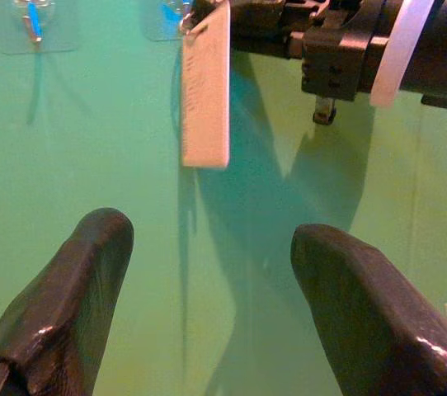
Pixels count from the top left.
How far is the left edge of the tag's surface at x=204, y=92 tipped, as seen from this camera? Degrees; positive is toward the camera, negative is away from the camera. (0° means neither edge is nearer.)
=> -61
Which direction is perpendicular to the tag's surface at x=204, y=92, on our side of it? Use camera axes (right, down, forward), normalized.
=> x=-0.84, y=0.08, z=-0.53
